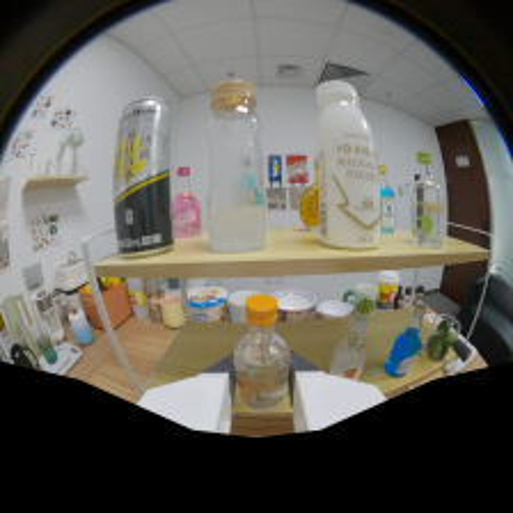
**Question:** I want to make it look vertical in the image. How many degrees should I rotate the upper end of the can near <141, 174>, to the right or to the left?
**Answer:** turn it left by 1 degree

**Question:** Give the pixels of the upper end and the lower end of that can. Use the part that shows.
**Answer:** <149, 97> and <147, 254>

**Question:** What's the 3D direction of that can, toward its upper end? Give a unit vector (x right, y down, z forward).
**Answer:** (-0.04, -0.97, -0.25)

